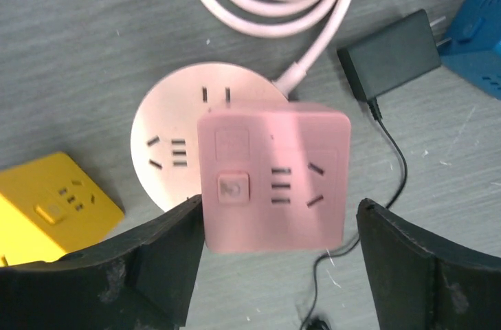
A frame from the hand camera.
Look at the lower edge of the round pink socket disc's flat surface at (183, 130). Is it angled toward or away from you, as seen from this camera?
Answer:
Away.
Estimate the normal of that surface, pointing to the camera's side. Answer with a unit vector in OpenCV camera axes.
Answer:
x=-0.06, y=0.26, z=-0.96
